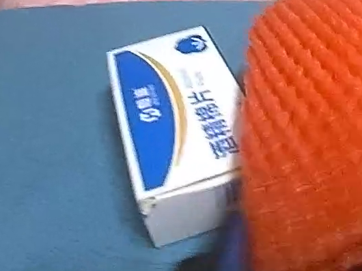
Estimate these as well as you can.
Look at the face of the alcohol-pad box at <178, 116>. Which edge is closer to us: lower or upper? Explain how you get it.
Normal (right, down, forward): x=-0.18, y=-0.71, z=-0.68
Result: lower
